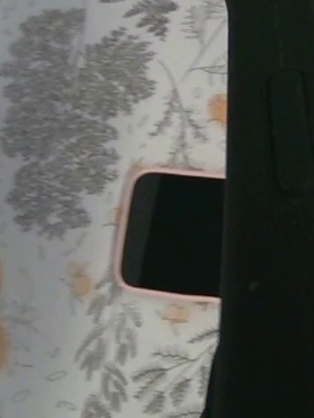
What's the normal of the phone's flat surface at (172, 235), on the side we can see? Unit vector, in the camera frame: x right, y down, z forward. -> (-0.34, -0.13, -0.93)
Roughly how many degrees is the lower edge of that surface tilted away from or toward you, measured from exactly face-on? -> 5 degrees toward
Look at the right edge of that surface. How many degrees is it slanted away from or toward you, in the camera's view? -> 18 degrees toward
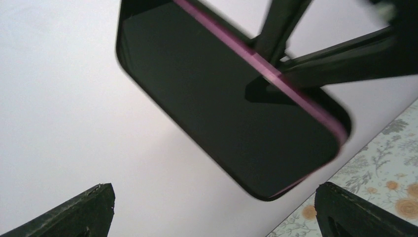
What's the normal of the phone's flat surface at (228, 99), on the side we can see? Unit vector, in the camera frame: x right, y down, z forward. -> (-0.55, 0.43, -0.72)
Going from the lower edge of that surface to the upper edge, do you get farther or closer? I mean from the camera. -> closer
